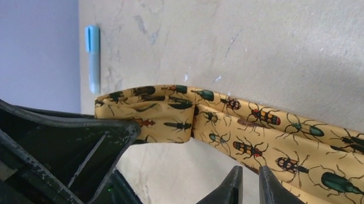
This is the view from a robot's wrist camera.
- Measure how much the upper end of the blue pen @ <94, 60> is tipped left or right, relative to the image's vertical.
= 3° left.
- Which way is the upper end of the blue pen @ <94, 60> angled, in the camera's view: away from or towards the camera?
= Towards.
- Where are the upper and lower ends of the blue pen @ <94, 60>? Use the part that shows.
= <92, 25> and <95, 93>
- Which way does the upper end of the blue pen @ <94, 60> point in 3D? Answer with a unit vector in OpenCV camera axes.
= [0.11, -0.93, -0.34]
